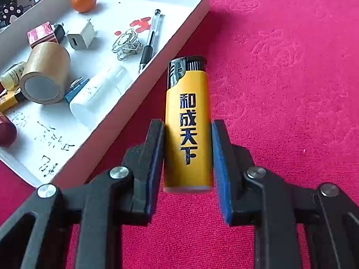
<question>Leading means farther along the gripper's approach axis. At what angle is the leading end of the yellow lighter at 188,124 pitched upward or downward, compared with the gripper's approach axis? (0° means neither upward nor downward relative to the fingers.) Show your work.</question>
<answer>Ends: upper 188,56; lower 188,192
Axis, lower to upper (right, down, forward): x=0.02, y=-0.94, z=0.34
Fingers: x=0.03, y=-0.53, z=0.85
Result: Up by 39°</answer>
